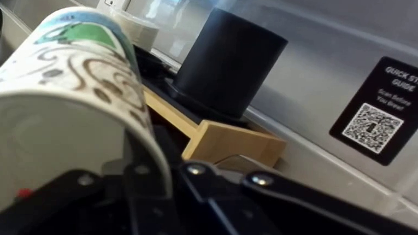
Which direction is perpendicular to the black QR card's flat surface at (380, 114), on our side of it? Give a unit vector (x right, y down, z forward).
(-0.61, -0.16, -0.78)
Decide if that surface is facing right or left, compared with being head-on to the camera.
Left
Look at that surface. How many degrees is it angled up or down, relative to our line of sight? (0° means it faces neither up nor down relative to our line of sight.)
10° up
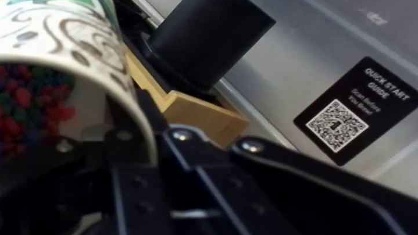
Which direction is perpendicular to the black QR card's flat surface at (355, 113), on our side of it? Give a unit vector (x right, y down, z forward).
(-0.50, -0.18, -0.85)
